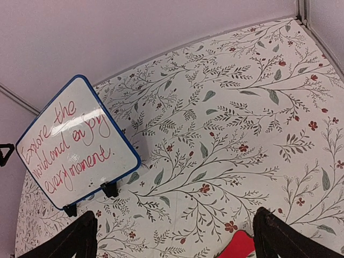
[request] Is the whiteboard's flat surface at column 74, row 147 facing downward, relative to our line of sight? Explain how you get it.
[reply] Normal (right, down, forward): (-0.08, 0.25, -0.97)
Result: Yep.
